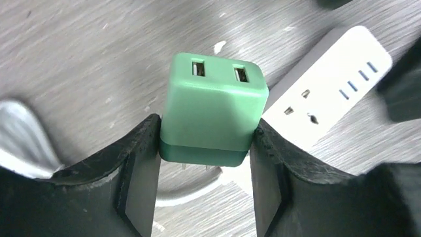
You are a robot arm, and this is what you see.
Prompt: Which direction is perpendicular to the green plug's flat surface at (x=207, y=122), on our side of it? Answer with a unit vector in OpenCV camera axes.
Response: x=0.04, y=0.65, z=-0.76

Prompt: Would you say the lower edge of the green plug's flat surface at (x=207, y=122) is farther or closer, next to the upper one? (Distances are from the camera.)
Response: farther

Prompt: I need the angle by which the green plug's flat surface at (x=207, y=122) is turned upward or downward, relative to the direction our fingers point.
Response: up by 15°

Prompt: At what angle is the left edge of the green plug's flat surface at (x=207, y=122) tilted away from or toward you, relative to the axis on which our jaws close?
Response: toward by 2°

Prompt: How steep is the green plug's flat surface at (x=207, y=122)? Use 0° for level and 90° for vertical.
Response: 26°

